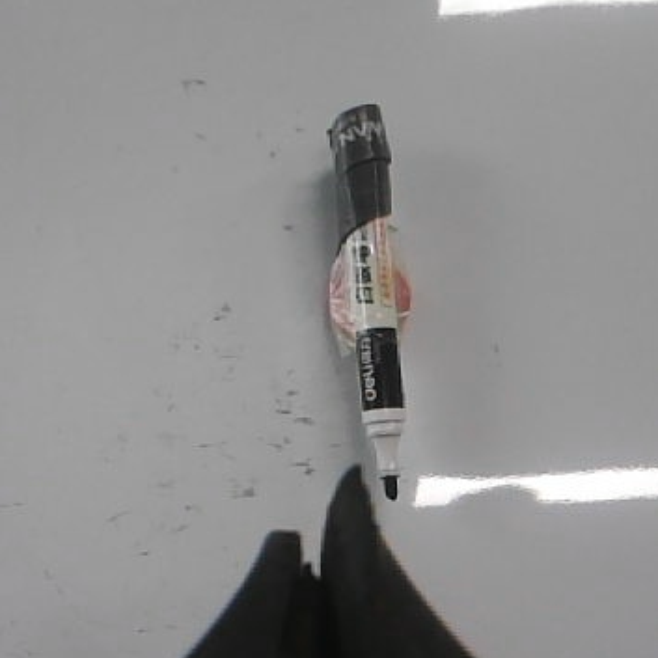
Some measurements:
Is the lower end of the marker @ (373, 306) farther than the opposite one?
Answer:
No
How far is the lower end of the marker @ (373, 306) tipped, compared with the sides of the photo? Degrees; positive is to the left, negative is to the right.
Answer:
-5
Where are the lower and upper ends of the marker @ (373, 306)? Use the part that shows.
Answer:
(392, 498) and (354, 106)
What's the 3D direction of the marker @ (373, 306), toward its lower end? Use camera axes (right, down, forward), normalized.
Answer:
(0.09, 0.98, -0.18)
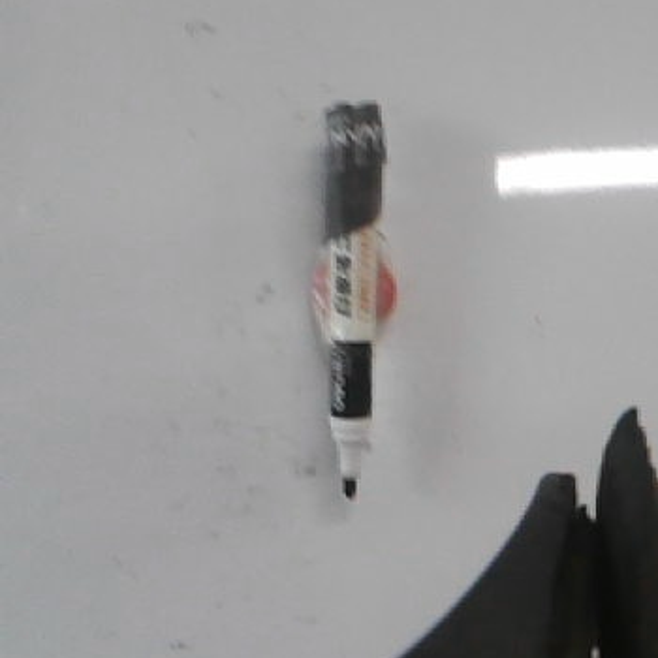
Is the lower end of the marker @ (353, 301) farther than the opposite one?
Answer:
Yes
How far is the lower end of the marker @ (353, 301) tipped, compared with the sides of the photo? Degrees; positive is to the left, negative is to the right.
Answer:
1
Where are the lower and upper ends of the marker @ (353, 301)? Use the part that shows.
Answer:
(349, 497) and (356, 102)
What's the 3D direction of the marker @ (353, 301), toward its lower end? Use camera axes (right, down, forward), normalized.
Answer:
(-0.01, 0.99, 0.17)
